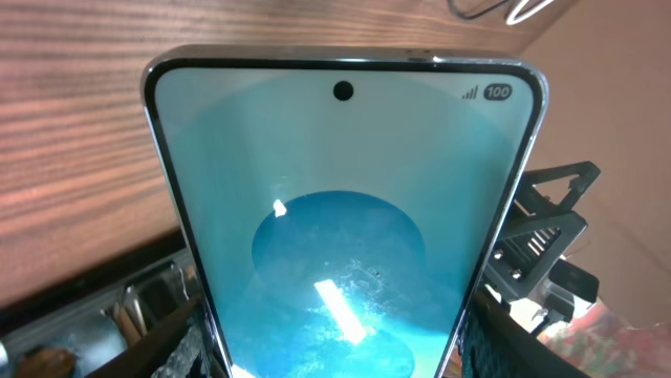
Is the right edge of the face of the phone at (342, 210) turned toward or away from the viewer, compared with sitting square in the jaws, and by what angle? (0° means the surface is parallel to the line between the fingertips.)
Toward by 1 degree
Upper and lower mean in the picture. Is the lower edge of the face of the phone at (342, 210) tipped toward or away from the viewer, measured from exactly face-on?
Away
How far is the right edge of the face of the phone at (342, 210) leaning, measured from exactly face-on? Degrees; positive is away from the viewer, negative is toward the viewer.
0
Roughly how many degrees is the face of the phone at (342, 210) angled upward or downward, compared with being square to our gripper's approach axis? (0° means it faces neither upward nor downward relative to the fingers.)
Down by 4 degrees
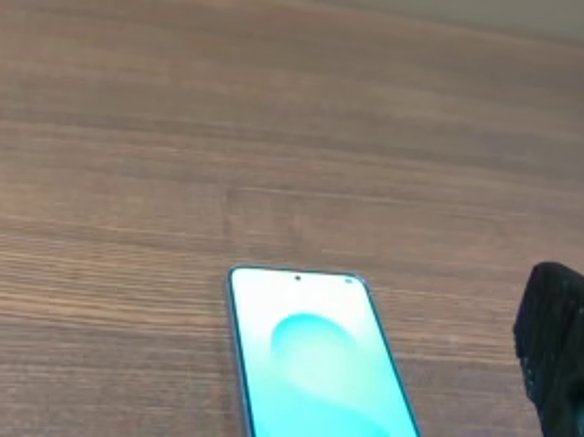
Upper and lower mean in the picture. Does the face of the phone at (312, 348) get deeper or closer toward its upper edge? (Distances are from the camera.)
Deeper
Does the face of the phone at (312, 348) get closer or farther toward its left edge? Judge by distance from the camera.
Closer
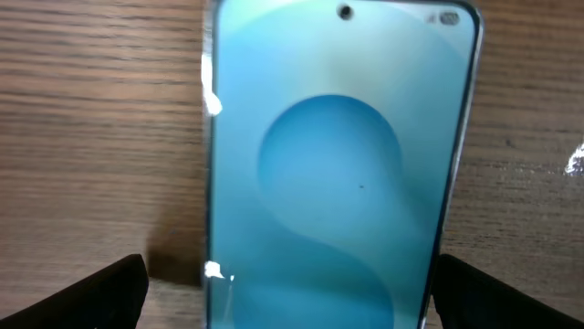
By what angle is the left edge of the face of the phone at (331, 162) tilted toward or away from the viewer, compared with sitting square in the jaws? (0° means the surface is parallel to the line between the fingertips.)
Away by 1 degree
